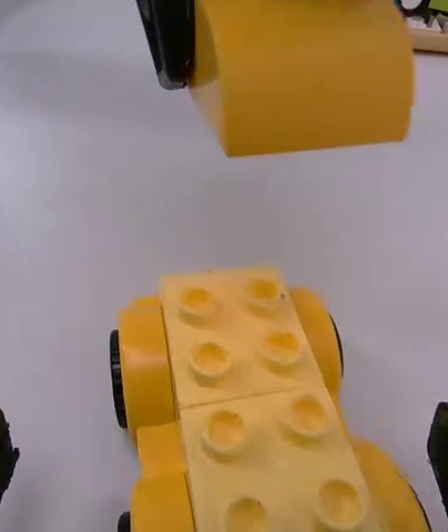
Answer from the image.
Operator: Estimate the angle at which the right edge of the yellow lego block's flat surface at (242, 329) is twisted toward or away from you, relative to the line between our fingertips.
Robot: 0 deg
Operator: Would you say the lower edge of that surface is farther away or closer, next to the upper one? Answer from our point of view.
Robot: closer
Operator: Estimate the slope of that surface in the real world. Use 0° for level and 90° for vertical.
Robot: 4 deg
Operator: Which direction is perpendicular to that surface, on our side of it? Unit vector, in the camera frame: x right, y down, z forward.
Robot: (-0.01, -0.68, -0.74)
